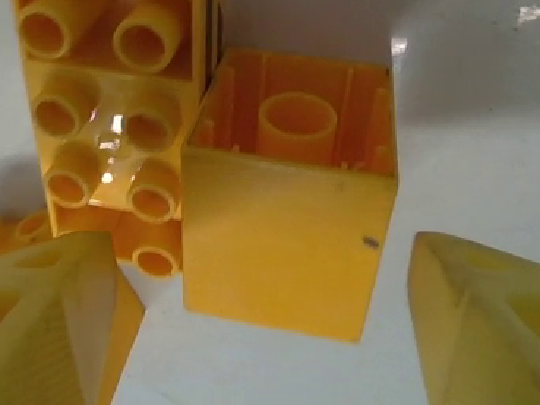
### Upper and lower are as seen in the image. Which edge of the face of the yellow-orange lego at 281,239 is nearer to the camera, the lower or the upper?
Upper

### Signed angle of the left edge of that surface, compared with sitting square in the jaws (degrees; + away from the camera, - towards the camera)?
10

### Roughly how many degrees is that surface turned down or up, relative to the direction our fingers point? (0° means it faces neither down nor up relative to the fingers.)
Down by 4 degrees

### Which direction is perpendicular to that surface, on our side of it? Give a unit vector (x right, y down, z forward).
x=-0.16, y=0.70, z=-0.70

